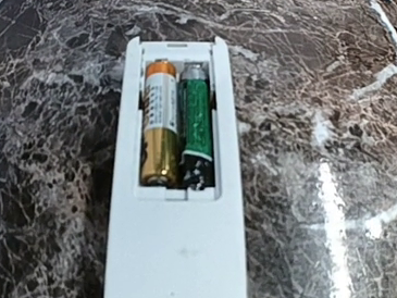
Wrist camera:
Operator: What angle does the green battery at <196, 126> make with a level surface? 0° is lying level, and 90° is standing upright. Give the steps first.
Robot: Ends: upper <193, 63>; lower <198, 189>
Axis, lower to upper (right, down, forward): [-0.03, -0.87, 0.49]
Up: [0.06, -0.48, -0.87]
Result: 1 degree
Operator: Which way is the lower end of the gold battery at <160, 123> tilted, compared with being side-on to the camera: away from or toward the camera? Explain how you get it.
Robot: Ends: lower <159, 186>; upper <161, 60>
Axis, upper to lower (right, down, forward): [0.04, 0.87, -0.50]
Result: Toward
